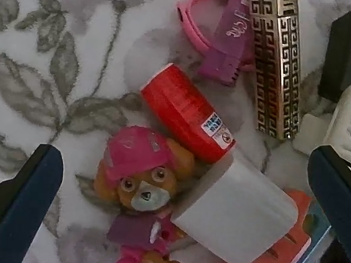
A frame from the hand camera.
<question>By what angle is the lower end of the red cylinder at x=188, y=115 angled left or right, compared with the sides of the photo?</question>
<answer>Right by 40 degrees</answer>
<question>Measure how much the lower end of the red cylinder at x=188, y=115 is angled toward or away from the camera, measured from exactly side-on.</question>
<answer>Away by 4 degrees</answer>
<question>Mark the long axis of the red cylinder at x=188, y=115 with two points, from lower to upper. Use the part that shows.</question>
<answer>x=223, y=155 and x=155, y=74</answer>
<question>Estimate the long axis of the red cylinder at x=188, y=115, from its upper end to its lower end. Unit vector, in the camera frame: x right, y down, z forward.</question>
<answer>(0.64, 0.77, 0.08)</answer>
